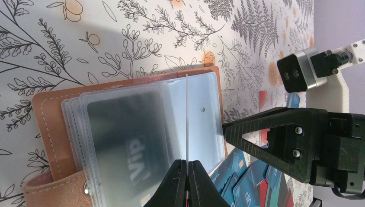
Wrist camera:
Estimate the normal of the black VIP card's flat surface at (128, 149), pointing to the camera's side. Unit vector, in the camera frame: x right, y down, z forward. x=0.75, y=-0.01, z=-0.66
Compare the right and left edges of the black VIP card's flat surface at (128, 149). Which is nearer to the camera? Left
